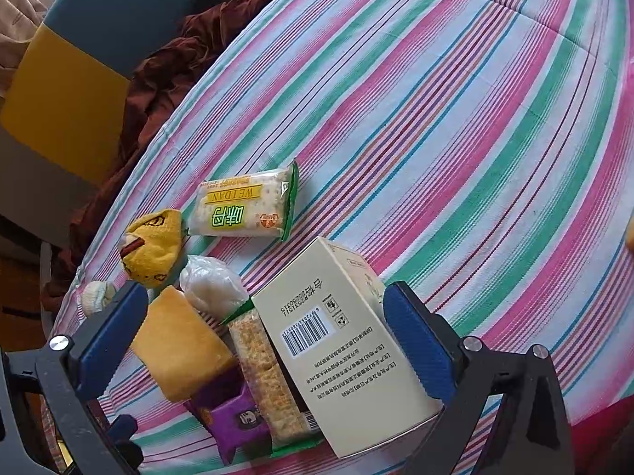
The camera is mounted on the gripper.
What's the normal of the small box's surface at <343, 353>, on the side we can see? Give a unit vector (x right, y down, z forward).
(-0.49, -0.22, -0.84)
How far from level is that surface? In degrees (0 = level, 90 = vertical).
3°.
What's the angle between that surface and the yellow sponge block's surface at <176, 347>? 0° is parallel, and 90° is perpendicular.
23°.
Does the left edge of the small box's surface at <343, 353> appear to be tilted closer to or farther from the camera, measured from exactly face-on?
Farther from the camera.
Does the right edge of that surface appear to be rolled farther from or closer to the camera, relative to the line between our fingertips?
Closer to the camera.
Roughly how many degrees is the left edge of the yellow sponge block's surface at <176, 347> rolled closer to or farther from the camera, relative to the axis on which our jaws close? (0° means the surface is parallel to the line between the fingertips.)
19° farther from the camera.
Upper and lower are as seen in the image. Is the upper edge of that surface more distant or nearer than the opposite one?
More distant.
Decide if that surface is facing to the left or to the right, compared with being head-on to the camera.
To the left.
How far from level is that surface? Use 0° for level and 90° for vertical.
22°.
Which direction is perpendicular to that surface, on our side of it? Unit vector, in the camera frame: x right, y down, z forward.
(-0.17, -0.44, -0.88)
